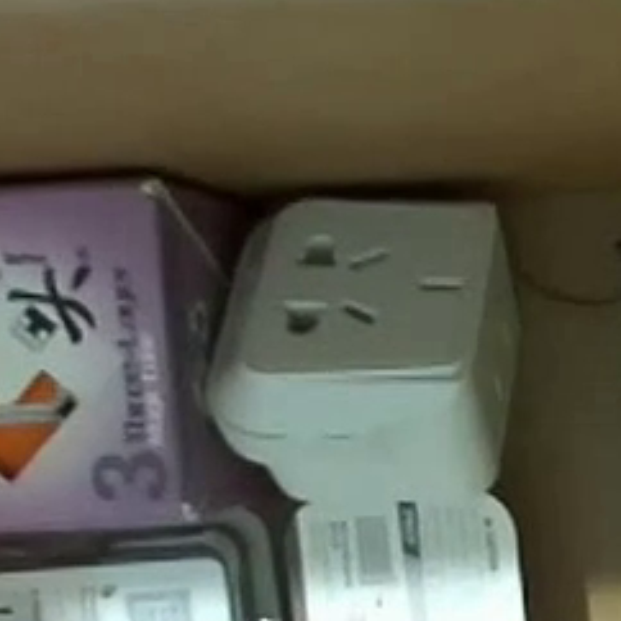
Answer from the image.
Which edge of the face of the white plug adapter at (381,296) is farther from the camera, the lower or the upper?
Upper.
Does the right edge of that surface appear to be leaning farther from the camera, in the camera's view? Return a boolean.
False
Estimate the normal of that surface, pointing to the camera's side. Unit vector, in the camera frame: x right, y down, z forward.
x=-0.20, y=-0.66, z=-0.73
